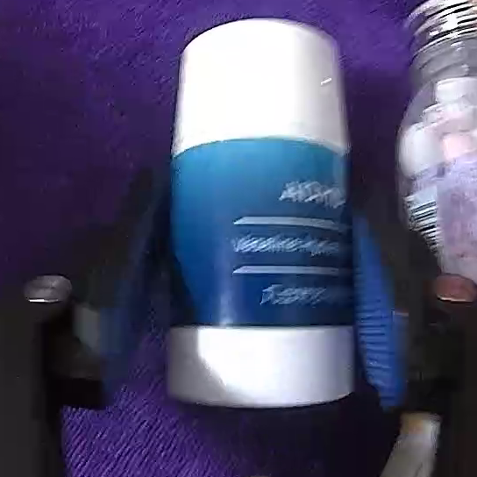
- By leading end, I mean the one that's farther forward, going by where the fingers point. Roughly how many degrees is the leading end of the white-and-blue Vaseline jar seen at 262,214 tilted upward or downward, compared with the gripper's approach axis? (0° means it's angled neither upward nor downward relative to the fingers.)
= upward by 45 degrees
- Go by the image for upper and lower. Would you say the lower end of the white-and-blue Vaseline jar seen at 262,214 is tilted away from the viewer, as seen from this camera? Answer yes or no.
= no
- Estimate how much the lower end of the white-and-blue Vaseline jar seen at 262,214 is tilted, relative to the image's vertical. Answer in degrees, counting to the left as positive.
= 0
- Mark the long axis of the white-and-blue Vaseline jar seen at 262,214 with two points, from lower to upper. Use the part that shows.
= 260,406 and 263,19
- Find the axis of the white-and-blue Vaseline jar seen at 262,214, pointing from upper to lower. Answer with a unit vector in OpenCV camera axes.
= [-0.02, 0.98, -0.17]
